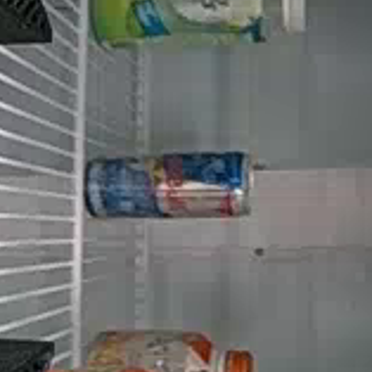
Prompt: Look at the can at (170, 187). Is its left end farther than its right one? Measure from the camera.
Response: yes

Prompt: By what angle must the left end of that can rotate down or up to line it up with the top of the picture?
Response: turn it 2 degrees up

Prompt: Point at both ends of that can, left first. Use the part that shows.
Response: (85, 190) and (251, 184)

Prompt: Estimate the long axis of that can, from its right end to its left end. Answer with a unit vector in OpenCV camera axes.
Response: [-0.96, 0.03, 0.26]

